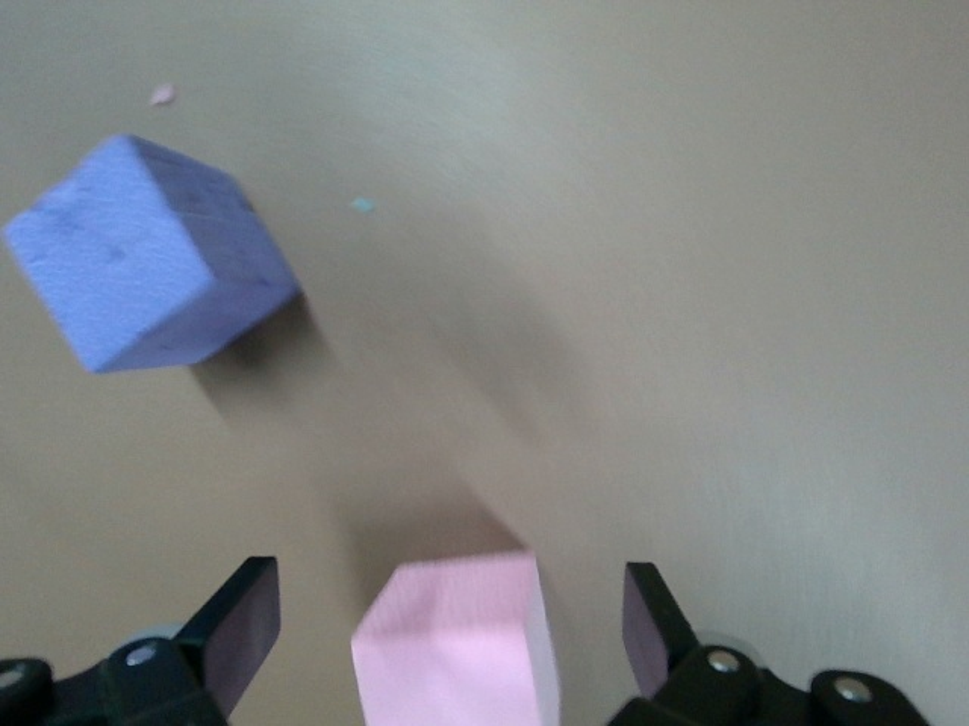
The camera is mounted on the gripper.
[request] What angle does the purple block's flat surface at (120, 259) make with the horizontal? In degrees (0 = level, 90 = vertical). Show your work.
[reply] Normal (right, down, forward): [-0.11, 0.07, -0.99]
Up: [-0.14, 0.06, -0.99]
Result: 2°
